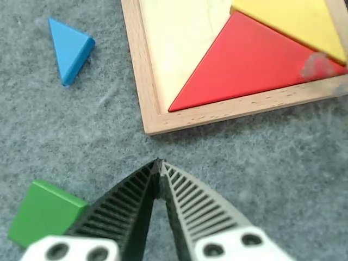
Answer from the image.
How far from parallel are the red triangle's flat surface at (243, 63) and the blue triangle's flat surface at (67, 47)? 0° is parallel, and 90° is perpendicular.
3 deg

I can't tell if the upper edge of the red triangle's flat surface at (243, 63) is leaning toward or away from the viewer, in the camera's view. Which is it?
Away

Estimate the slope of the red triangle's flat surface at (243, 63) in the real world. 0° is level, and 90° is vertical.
0 deg

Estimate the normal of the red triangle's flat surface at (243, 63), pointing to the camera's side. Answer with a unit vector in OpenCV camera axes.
(-0.16, -0.15, -0.98)

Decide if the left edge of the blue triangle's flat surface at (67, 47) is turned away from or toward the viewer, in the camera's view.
Away

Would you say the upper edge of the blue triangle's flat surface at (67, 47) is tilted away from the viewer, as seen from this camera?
Yes

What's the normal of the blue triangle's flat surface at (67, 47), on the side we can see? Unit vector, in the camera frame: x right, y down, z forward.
(-0.11, -0.16, -0.98)

